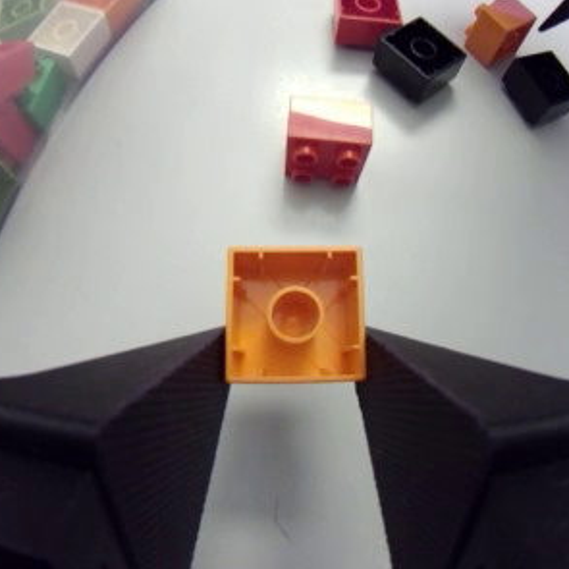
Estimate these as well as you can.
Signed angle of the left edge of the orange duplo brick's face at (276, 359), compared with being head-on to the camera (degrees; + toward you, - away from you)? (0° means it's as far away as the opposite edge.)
-2
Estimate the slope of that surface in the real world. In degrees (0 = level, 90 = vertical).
3 degrees
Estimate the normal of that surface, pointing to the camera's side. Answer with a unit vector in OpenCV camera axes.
(-0.02, -0.20, -0.98)
